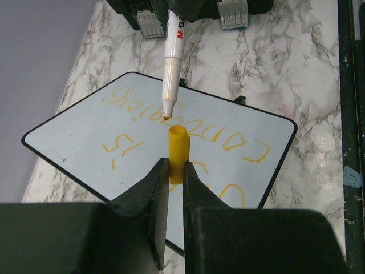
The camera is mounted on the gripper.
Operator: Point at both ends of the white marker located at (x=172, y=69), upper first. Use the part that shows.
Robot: (x=178, y=11) and (x=166, y=119)
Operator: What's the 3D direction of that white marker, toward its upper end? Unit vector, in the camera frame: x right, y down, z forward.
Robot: x=0.12, y=-0.98, z=-0.17
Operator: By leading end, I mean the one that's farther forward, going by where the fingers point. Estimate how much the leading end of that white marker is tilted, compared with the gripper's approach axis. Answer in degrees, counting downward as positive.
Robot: -50
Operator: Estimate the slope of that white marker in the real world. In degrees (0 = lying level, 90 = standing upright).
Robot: 27 degrees
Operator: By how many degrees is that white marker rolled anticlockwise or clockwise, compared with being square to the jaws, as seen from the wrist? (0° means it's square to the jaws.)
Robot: Clockwise by 9 degrees
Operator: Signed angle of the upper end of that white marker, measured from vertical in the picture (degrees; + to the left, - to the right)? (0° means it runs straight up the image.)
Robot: -6
